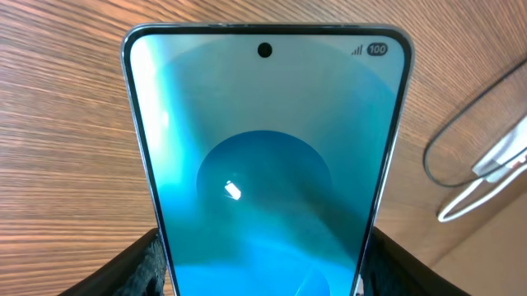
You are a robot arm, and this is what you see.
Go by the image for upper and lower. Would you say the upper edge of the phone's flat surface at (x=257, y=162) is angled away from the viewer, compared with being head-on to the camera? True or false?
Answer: False
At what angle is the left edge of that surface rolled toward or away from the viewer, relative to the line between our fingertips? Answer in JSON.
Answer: {"direction": "none", "degrees": 0}
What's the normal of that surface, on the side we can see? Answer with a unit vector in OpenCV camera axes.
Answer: (0.00, 0.41, -0.91)
